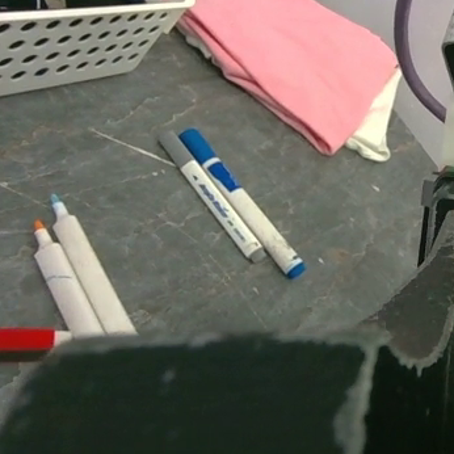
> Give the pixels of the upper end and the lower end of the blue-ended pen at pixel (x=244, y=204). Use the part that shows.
(x=185, y=130) and (x=299, y=275)
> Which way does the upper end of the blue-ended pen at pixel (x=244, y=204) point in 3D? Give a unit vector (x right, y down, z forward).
x=-0.56, y=-0.78, z=0.30
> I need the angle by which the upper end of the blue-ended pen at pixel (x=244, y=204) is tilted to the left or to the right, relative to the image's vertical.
38 degrees left
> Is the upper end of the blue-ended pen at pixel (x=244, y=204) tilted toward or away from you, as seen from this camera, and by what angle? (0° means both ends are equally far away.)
18 degrees away
